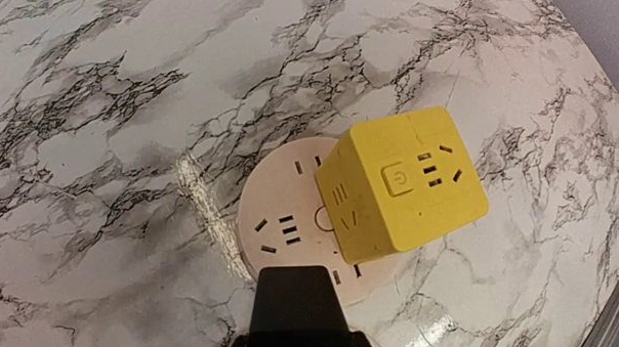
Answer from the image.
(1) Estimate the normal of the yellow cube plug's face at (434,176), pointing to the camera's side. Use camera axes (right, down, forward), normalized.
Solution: [0.23, -0.31, -0.92]
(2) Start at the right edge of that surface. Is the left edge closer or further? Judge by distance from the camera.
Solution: closer
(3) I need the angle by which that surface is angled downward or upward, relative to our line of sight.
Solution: 21° up
